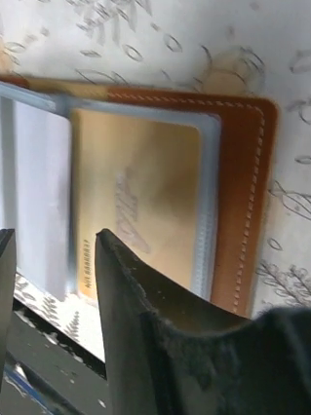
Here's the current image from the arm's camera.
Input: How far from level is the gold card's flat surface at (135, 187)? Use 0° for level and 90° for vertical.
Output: 0°
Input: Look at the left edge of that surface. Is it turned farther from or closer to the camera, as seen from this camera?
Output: farther
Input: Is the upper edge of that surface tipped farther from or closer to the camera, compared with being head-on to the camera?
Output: closer
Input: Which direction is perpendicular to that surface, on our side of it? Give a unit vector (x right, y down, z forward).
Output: (-0.51, 0.37, -0.77)
